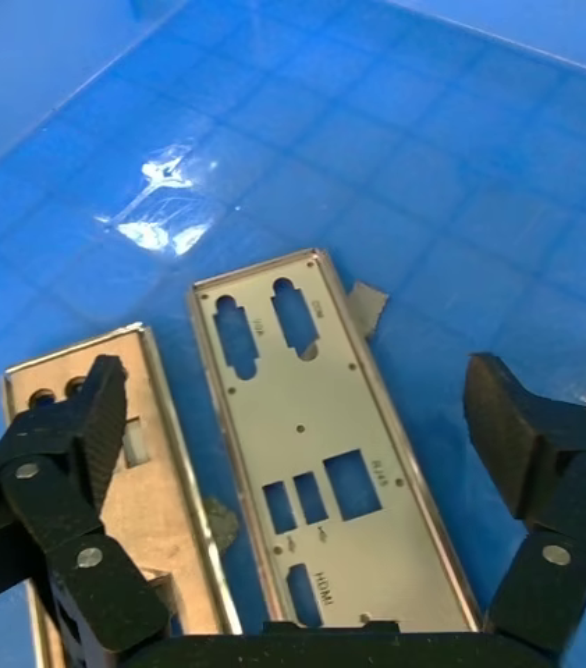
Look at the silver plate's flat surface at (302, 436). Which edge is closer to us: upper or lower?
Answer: lower
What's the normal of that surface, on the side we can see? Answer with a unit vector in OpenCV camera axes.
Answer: [-0.05, -0.48, -0.88]
